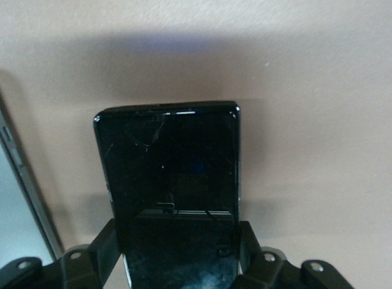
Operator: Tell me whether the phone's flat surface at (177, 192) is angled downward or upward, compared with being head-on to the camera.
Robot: down
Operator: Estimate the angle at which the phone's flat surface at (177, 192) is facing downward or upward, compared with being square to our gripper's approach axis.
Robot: down by 12°
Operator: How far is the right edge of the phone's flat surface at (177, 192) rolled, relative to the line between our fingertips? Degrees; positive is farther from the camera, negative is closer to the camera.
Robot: -3
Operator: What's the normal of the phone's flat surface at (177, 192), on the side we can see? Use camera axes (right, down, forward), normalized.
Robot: [-0.05, 0.32, -0.95]
